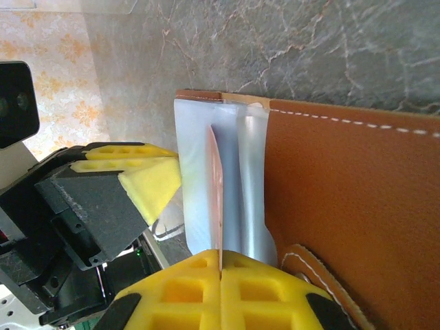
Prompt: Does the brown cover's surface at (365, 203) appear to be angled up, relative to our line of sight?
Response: no

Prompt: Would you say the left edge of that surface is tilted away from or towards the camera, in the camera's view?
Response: away

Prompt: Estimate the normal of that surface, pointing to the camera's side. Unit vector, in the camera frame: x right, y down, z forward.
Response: (-0.86, 0.15, -0.48)

